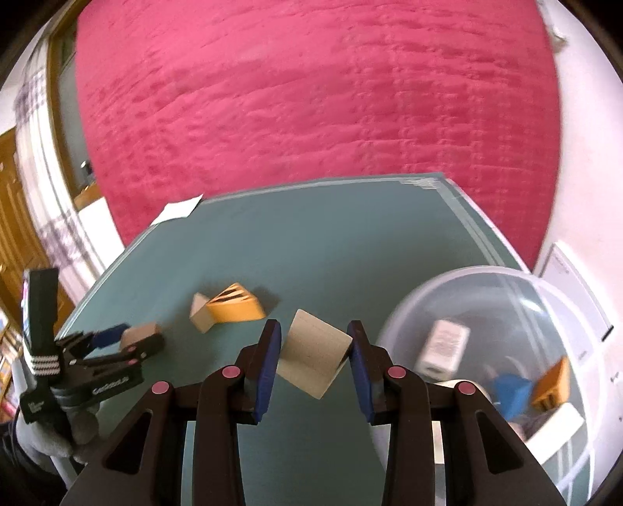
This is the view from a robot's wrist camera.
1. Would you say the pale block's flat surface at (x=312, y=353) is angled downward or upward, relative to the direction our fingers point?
Up
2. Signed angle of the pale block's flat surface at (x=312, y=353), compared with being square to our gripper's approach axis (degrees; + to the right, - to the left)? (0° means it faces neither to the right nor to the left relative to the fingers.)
-20
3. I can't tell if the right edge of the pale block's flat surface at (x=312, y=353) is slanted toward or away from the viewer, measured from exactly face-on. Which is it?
Toward
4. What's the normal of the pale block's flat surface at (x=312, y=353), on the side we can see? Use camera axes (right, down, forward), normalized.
[-0.32, -0.22, -0.92]
